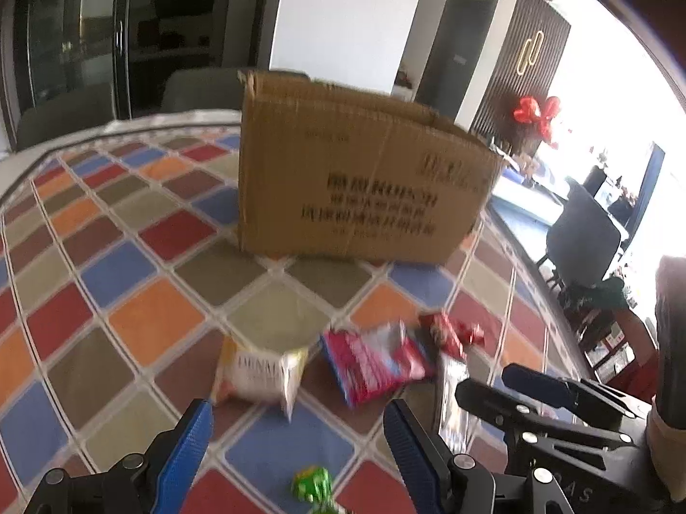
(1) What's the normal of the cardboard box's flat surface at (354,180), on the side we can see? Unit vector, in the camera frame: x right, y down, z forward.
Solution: (0.18, 0.69, -0.70)
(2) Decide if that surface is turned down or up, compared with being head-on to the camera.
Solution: down
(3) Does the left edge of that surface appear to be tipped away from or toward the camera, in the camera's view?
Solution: toward the camera
